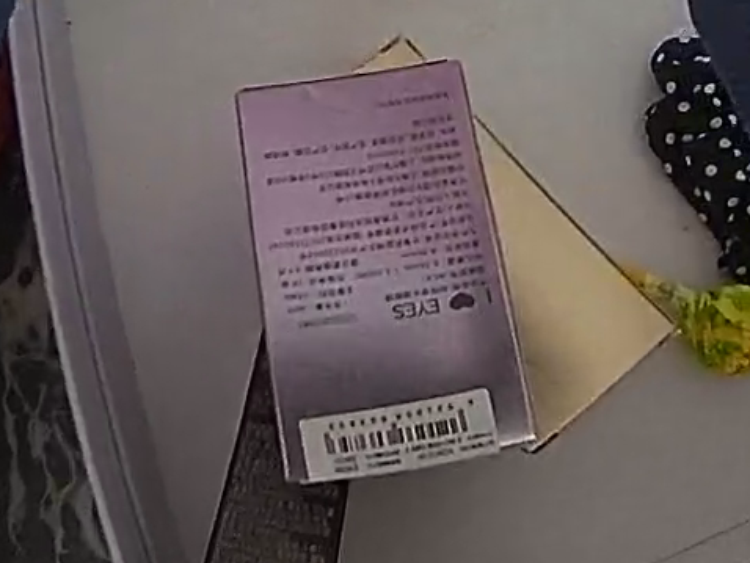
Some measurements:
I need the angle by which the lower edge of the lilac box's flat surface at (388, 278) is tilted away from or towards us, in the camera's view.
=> Towards by 3°
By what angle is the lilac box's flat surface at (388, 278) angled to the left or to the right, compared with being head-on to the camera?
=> Right by 1°
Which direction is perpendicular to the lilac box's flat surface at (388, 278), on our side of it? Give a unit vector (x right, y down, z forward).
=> [0.01, -0.05, -1.00]
